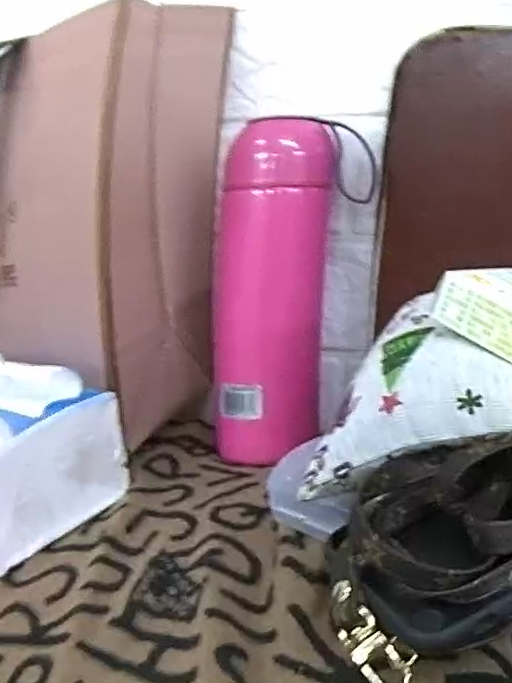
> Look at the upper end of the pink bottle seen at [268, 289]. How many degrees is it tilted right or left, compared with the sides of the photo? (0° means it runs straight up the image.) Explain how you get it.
Ends: upper [288, 117]; lower [263, 464]
Result: 4 degrees right
